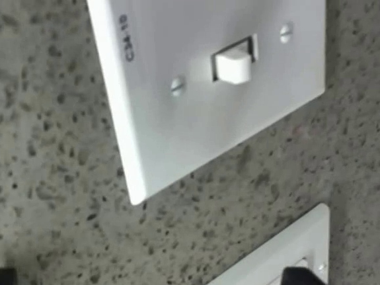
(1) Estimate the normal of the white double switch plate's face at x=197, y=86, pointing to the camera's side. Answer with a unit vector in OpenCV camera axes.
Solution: x=0.74, y=0.19, z=-0.65
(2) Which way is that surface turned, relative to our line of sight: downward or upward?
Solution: Down.
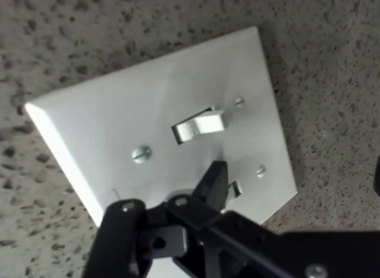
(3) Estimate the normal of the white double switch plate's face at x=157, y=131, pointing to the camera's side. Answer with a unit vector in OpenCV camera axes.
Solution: x=0.48, y=0.12, z=-0.87
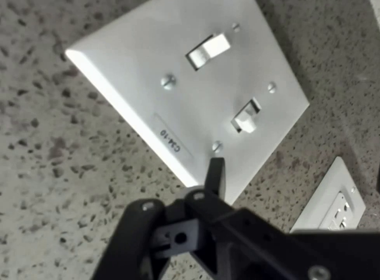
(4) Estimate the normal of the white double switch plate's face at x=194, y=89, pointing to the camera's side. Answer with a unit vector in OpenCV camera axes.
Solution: x=0.49, y=0.00, z=-0.87
